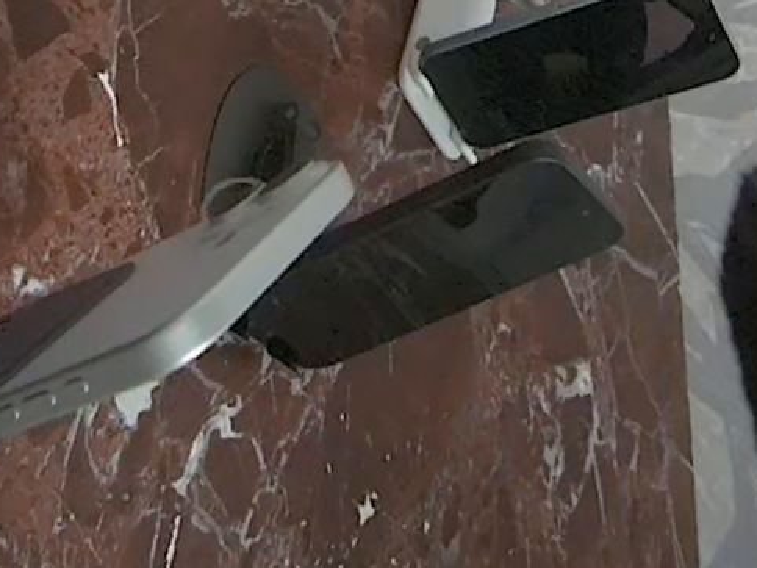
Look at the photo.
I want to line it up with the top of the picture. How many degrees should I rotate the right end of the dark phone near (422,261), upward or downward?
Turn it down by 25°.
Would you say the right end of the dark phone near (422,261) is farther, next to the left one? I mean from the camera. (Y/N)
N
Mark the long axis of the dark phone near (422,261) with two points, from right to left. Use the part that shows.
(601,179) and (240,344)
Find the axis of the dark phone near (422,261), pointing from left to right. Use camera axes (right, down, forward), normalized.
(0.83, -0.33, -0.44)
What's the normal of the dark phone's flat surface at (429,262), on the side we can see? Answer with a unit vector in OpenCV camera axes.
(0.12, 0.89, -0.43)
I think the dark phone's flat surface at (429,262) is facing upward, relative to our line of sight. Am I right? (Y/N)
N
